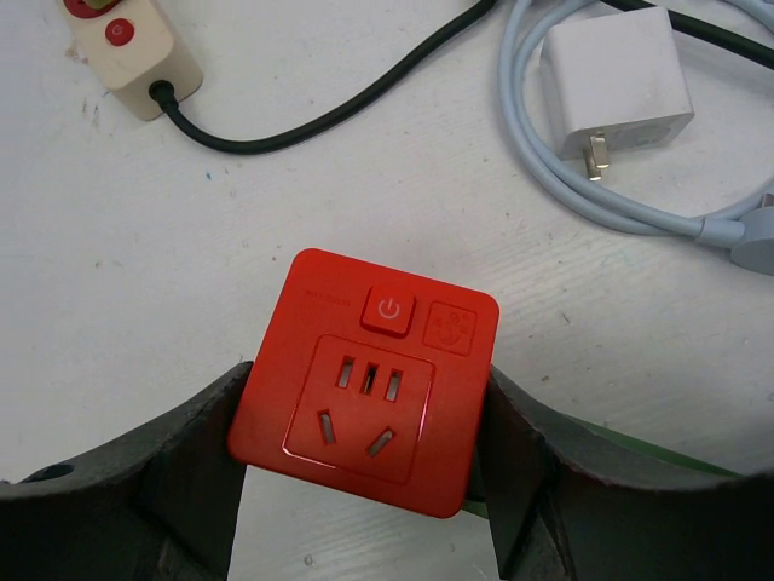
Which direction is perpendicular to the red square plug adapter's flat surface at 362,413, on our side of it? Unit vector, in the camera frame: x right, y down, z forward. x=0.01, y=-0.33, z=-0.94
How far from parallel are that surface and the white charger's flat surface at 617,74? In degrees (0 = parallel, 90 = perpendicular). 13 degrees.
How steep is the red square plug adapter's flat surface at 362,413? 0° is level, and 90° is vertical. 11 degrees.
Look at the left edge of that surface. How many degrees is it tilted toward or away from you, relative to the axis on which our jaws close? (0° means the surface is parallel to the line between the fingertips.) 0 degrees.
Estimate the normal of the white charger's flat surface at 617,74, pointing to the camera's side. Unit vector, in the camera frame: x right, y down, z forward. x=-0.17, y=-0.18, z=-0.97
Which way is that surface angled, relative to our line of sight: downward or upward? Up.
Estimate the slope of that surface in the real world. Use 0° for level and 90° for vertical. 2 degrees.
